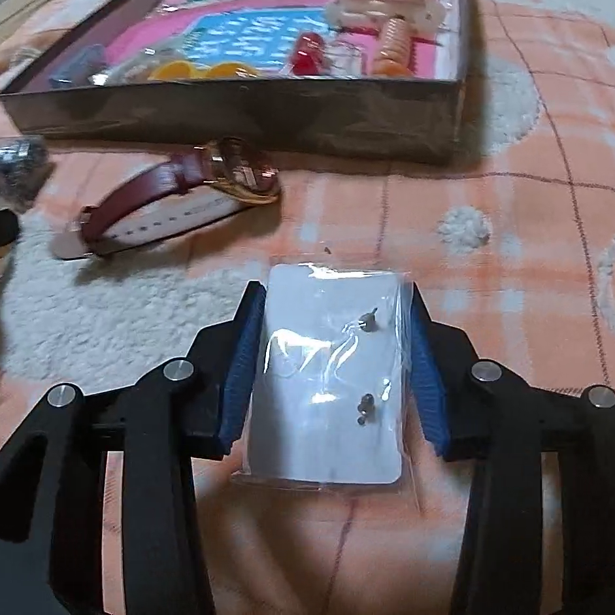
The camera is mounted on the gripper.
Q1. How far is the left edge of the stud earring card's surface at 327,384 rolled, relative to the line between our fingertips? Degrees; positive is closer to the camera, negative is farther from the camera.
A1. -5

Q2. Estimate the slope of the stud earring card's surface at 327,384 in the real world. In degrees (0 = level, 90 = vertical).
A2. 7 deg

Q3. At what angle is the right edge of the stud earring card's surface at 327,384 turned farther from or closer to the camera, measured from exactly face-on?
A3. 5 deg closer

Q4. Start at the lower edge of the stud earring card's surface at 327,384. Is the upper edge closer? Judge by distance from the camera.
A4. no

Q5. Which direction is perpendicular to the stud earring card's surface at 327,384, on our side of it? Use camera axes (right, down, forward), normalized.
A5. [-0.14, -0.33, -0.93]

